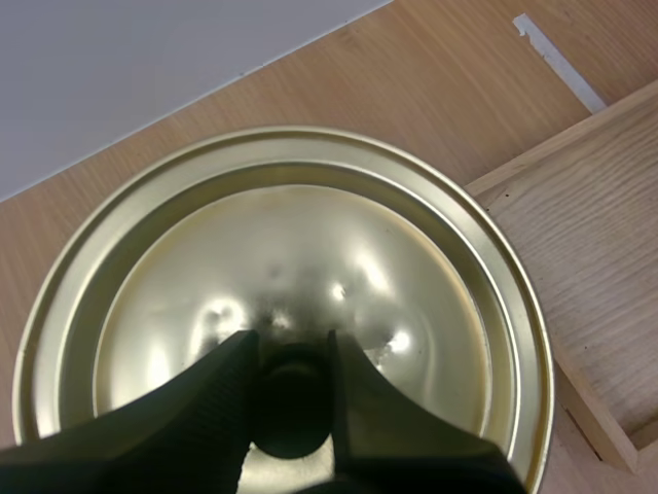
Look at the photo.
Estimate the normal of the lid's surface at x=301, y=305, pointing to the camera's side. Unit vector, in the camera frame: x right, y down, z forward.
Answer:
x=0.02, y=-0.12, z=-0.99
